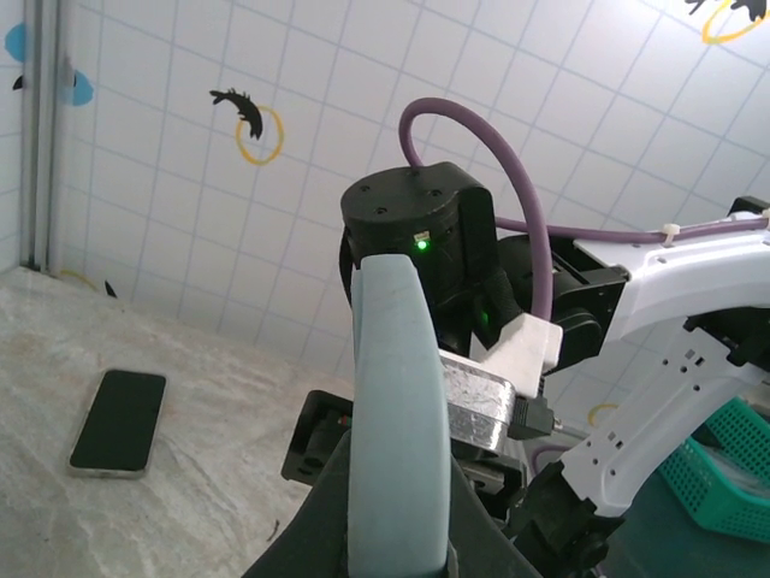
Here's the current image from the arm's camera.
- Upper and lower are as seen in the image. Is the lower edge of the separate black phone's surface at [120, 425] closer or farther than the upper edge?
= Closer.
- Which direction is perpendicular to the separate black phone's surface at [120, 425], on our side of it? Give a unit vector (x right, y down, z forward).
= (0.34, -0.83, -0.43)
